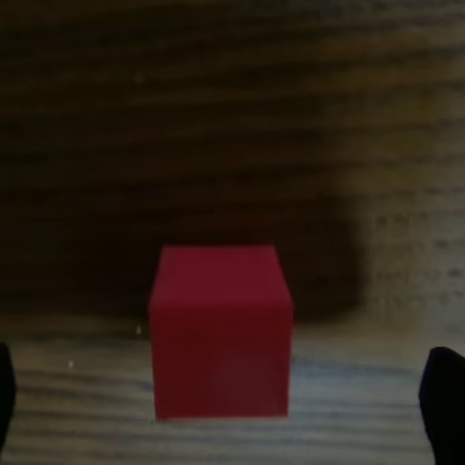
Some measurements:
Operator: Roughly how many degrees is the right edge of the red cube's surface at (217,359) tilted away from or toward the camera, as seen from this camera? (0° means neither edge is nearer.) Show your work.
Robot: Normal (right, down, forward): (0.05, 0.31, -0.95)
Result: 1 degree away
